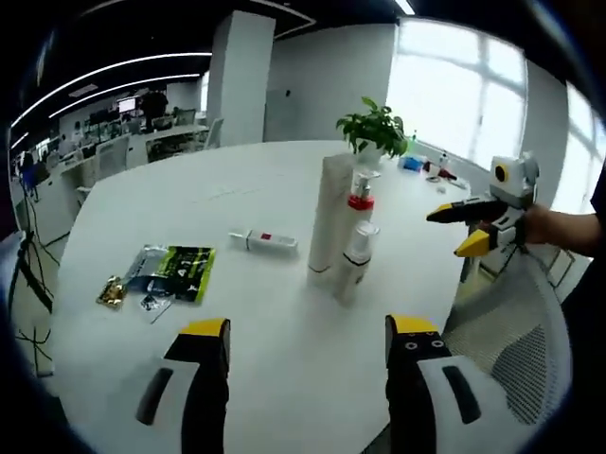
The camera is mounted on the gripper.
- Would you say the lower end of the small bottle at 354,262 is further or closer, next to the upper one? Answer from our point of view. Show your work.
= Ends: lower 338,301; upper 369,221
Axis, upper to lower (right, down, forward): [-0.15, 0.85, 0.51]
Result: further
